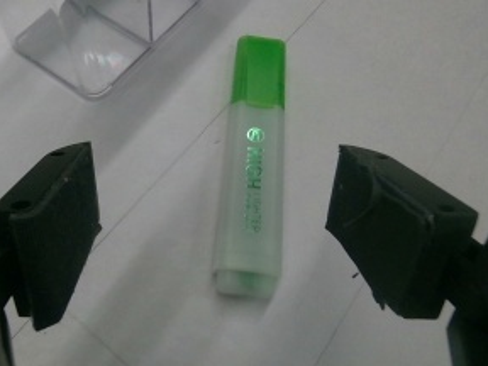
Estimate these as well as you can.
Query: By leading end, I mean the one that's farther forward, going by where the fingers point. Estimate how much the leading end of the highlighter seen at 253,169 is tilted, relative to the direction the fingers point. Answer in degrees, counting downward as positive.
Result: -51
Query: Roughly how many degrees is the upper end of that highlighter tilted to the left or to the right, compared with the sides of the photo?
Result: Right by 3°
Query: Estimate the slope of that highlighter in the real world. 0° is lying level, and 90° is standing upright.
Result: 0°
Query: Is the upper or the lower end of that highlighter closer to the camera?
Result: Lower
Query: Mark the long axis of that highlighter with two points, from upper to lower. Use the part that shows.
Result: 259,36 and 246,295
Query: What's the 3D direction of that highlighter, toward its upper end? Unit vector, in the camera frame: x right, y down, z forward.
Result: (0.05, -0.90, 0.43)
